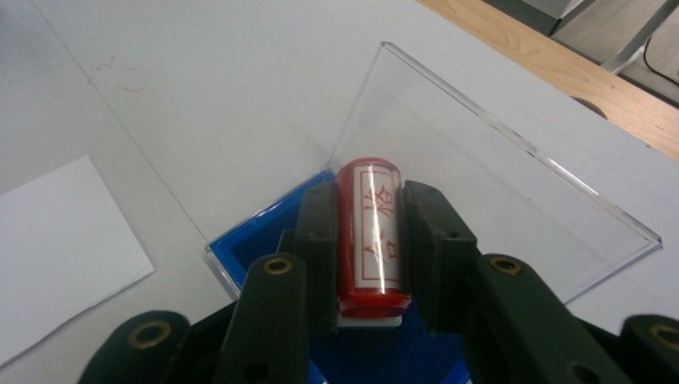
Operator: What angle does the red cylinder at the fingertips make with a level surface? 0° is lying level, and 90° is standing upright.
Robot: 5°
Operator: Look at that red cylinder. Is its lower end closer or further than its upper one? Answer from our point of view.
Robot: closer
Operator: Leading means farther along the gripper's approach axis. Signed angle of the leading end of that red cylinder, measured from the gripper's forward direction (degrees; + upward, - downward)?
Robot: 44
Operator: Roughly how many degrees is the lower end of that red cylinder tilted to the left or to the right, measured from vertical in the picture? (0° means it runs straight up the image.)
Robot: right by 1°
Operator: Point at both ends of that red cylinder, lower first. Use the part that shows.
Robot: (370, 317) and (367, 158)
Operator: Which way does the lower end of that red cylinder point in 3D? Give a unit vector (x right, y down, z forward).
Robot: (-0.02, 0.88, -0.47)
